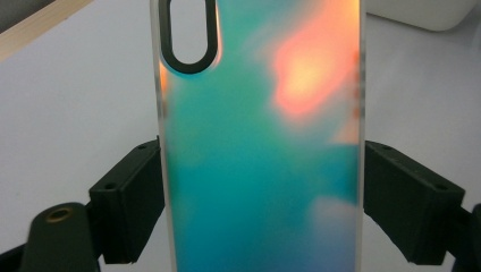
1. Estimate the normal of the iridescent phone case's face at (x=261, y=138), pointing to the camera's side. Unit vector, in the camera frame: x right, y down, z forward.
x=0.01, y=0.14, z=-0.99
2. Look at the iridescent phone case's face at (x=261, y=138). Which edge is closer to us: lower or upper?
upper
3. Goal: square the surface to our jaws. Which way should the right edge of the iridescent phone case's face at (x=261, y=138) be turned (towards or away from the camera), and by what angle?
turn it towards the camera by 1 deg
